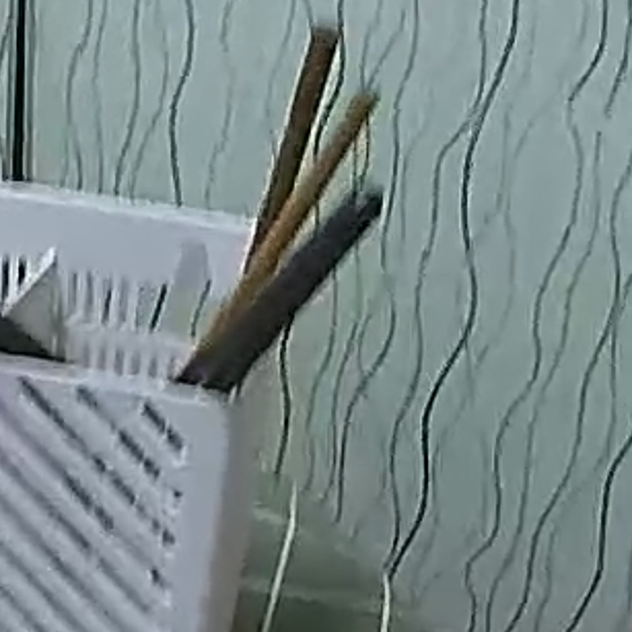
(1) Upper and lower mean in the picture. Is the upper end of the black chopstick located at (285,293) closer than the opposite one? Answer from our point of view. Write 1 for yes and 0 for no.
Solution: 1
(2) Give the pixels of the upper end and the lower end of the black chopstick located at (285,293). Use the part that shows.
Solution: (375,188) and (195,397)
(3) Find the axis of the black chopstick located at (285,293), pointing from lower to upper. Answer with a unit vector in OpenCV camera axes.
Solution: (0.44, -0.47, -0.76)
